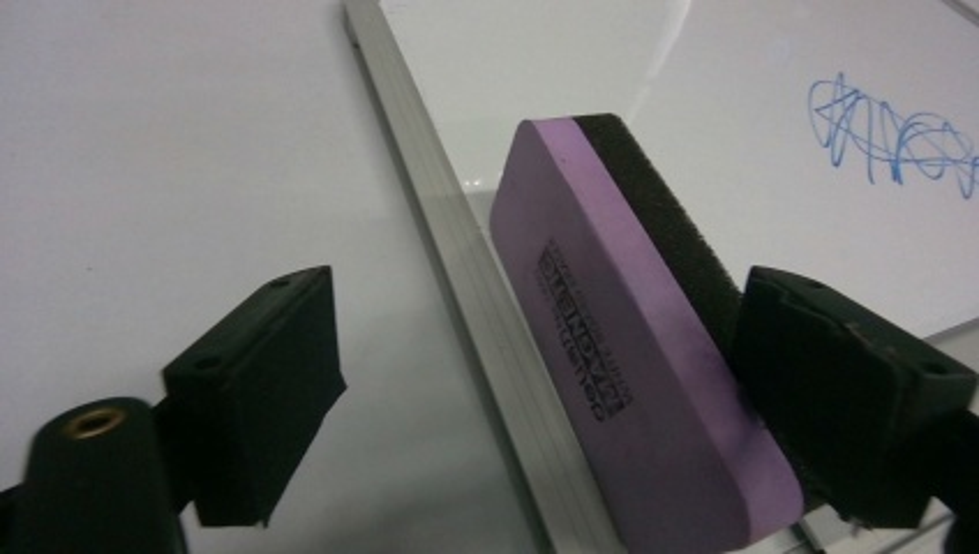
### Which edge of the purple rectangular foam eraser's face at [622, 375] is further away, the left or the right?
the left edge

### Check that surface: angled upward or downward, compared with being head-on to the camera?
downward

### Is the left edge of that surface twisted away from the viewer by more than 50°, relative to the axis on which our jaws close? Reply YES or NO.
YES

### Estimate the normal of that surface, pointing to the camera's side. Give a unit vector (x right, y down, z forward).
[-0.89, 0.12, -0.43]

